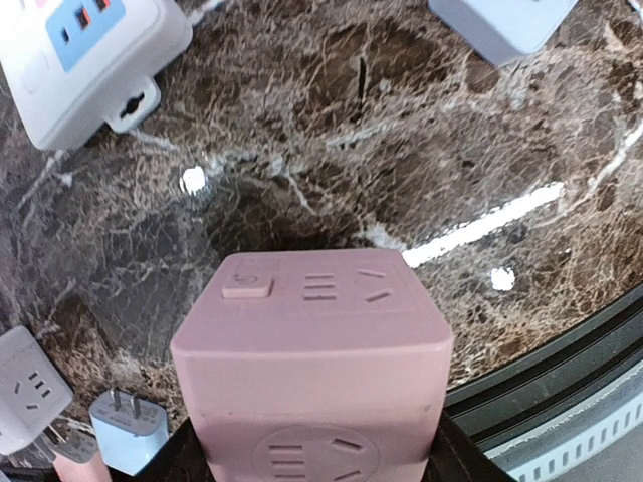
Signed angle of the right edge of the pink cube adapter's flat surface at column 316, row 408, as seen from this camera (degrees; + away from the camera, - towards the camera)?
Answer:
1
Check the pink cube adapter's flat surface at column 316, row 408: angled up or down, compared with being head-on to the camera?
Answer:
down
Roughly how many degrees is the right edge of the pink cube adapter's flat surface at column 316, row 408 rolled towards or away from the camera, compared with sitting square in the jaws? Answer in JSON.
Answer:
{"direction": "none", "degrees": 0}
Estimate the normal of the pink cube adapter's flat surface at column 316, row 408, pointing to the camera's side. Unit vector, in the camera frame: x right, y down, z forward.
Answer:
(0.02, 0.25, -0.97)
